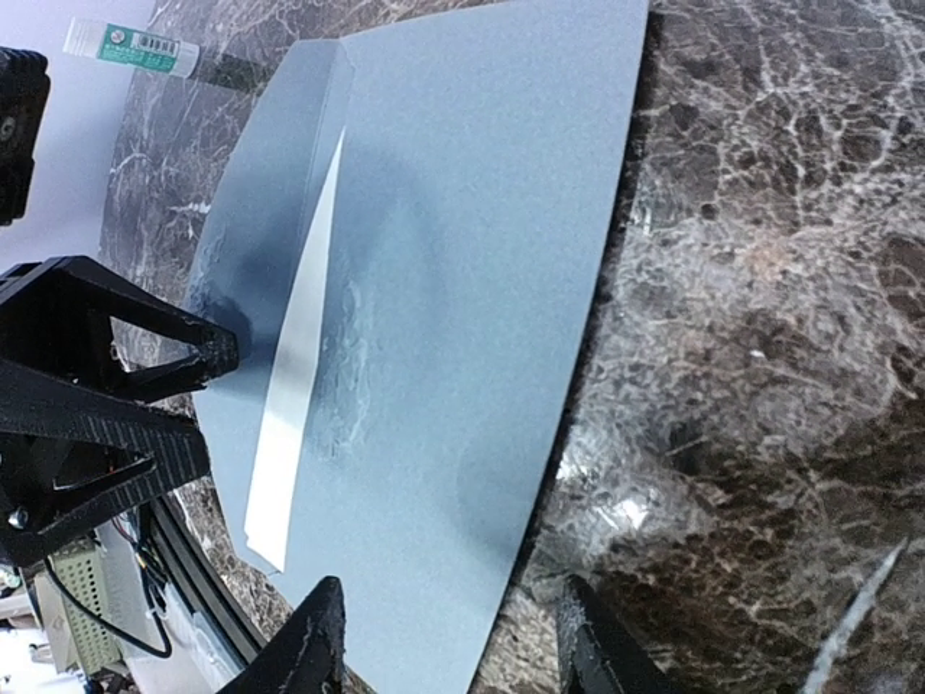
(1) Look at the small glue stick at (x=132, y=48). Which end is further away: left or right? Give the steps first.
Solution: Ends: right (x=196, y=63); left (x=67, y=35)
Axis, left to right (right, down, forward): [0.61, -0.03, 0.79]
Result: right
